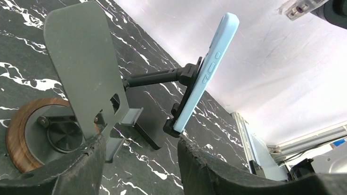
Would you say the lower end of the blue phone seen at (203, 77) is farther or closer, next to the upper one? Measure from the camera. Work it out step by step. Ends: lower (176, 131); upper (235, 15)
Axis, upper to lower (right, down, forward): (-0.35, 0.83, 0.44)
Result: Farther.
